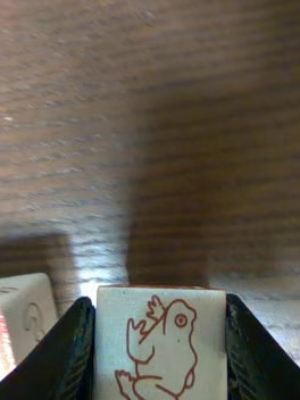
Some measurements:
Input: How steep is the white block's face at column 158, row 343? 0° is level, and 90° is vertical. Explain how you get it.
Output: Normal (right, down, forward): [-0.04, -0.19, -0.98]
Up: [-0.13, 0.11, -0.98]
Result: 18°
